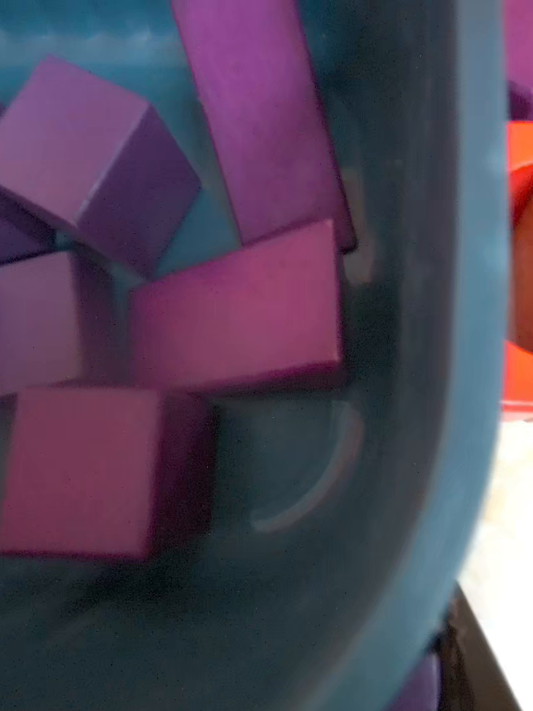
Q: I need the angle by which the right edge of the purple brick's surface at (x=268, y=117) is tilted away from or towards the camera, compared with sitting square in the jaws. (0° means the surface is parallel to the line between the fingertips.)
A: 5° towards the camera.
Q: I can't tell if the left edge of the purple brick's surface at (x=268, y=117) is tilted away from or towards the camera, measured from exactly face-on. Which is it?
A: Away from the camera.
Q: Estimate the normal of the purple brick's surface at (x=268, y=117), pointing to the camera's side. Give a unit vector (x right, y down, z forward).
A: (-0.30, 0.14, -0.94)
